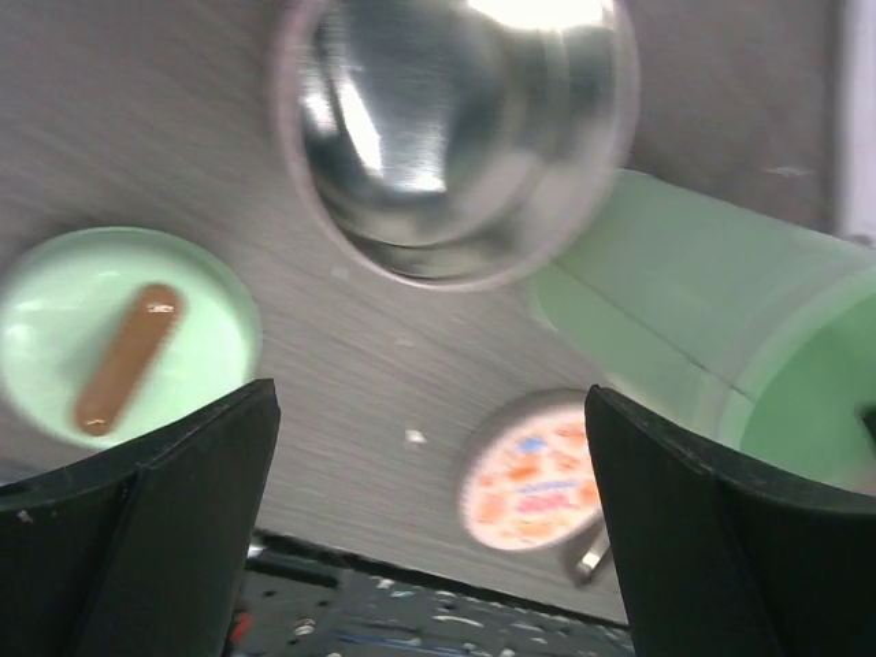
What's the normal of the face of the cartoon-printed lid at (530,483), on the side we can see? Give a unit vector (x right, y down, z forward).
[0.32, 0.44, -0.84]
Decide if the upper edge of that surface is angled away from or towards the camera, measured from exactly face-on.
Towards the camera.
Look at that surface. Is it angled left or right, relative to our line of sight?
Right.
